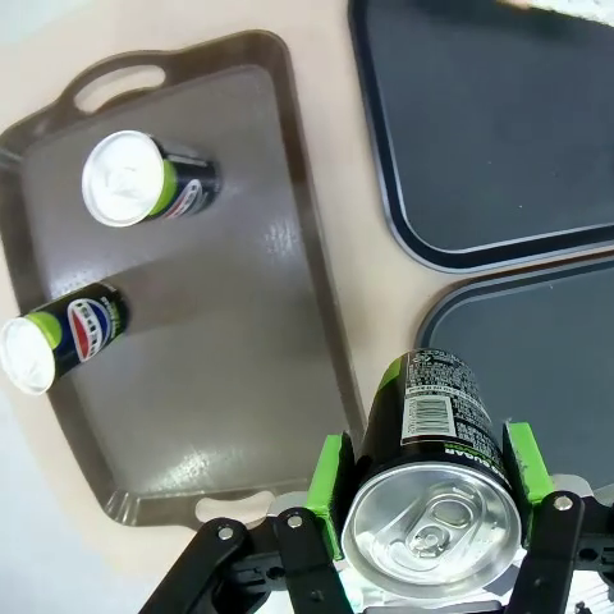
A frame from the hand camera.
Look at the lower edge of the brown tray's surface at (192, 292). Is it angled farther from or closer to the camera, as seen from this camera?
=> farther
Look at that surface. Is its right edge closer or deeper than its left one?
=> closer
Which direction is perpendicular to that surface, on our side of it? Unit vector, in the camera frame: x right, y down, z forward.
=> (-0.10, 0.25, -0.96)
